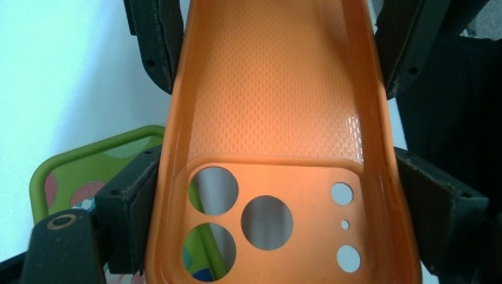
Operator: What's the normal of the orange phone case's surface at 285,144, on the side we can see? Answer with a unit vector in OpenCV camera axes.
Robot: x=0.03, y=-0.35, z=-0.93
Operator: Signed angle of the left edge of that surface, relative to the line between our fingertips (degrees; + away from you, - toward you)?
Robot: -2
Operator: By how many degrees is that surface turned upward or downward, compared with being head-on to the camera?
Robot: up by 20 deg
